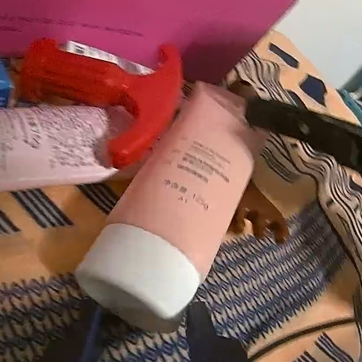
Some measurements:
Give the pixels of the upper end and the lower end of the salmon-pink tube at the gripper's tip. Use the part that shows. (236, 95) and (120, 318)
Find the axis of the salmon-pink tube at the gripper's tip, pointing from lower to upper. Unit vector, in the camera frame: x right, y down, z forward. (0.35, -0.64, 0.69)
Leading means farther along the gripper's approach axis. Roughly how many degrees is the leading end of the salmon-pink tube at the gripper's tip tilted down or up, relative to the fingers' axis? 38 deg up
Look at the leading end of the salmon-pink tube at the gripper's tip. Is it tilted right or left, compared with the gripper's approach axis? Right
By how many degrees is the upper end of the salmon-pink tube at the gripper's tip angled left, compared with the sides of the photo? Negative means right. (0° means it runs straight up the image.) -27
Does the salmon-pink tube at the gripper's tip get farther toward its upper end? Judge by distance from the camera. Yes
